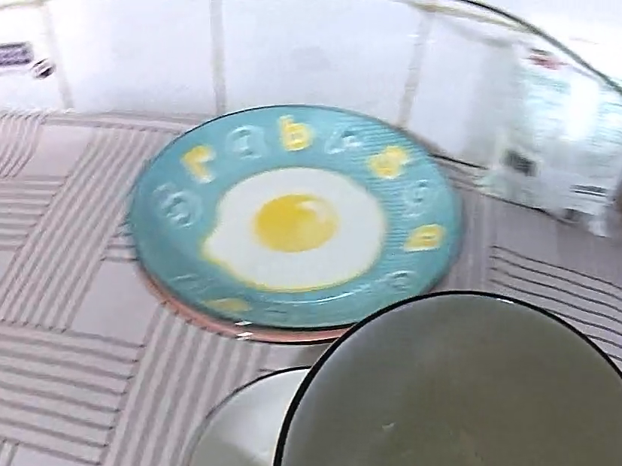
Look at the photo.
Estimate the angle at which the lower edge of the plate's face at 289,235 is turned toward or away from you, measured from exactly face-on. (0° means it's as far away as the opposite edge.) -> Toward by 44°.
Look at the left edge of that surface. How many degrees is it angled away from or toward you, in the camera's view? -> Toward by 2°.
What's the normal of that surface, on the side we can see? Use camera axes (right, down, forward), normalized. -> x=0.05, y=-0.70, z=-0.72
